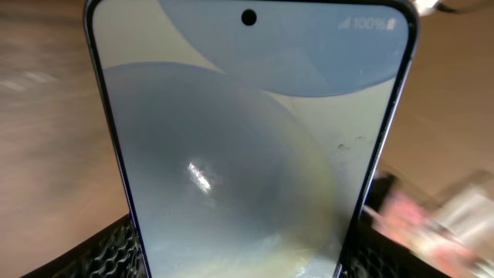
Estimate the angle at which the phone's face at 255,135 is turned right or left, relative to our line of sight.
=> left by 1 degree
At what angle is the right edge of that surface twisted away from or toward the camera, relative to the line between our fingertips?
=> toward by 2 degrees
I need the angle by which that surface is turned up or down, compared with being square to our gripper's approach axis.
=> up by 1 degree
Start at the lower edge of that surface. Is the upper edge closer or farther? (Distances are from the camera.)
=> closer
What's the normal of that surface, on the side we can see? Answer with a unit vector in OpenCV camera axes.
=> x=-0.04, y=0.42, z=-0.91
